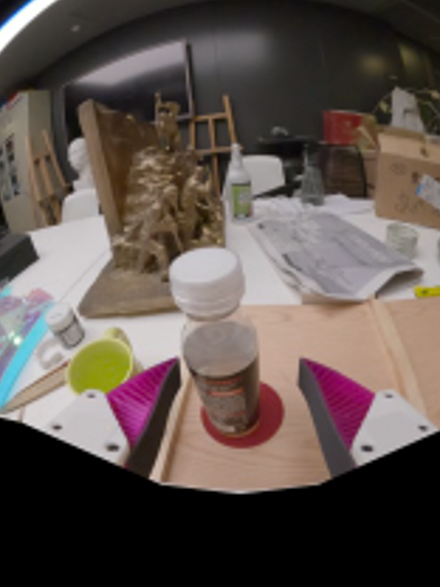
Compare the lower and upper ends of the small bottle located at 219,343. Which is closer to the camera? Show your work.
Ends: upper 203,249; lower 238,436
Axis, lower to upper (right, down, forward): [-0.12, -0.85, -0.51]
Result: upper
